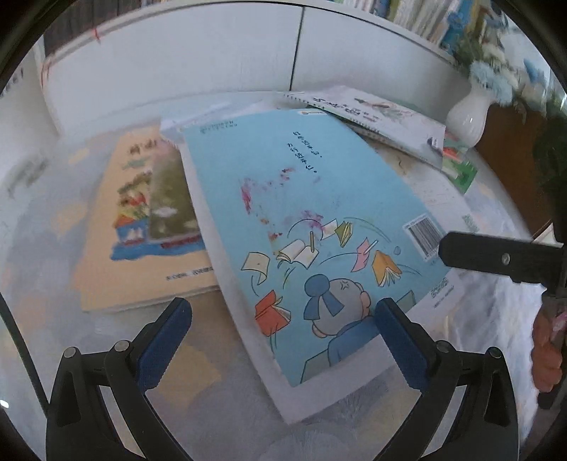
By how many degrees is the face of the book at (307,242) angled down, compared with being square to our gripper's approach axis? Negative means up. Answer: -43
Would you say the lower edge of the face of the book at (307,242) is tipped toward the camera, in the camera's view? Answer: yes
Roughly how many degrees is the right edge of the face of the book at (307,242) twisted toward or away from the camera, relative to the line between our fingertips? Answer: 2° away
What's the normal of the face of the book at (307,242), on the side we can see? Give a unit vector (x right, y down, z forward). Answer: x=0.05, y=-0.49, z=-0.87
